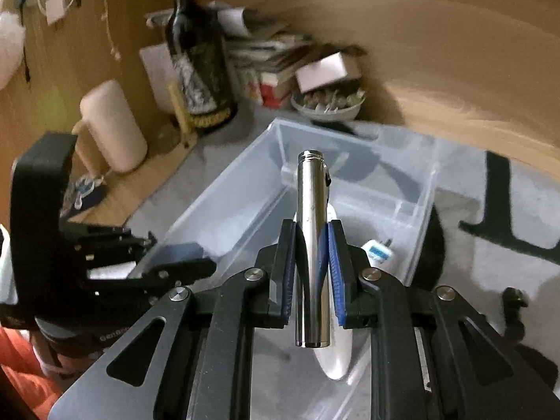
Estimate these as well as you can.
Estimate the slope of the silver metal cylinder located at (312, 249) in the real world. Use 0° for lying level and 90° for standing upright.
12 degrees.
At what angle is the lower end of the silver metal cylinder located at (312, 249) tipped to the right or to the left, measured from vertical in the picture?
0 degrees.
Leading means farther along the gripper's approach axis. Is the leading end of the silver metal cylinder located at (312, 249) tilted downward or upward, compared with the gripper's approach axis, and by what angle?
42 degrees upward.
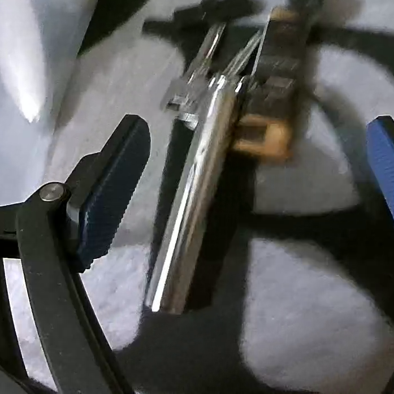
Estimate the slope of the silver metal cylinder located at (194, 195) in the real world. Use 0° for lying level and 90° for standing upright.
2 degrees.
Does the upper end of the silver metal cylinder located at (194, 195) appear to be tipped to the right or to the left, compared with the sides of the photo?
To the right.
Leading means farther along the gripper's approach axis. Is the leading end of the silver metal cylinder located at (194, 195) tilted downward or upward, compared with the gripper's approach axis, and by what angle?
42 degrees upward.
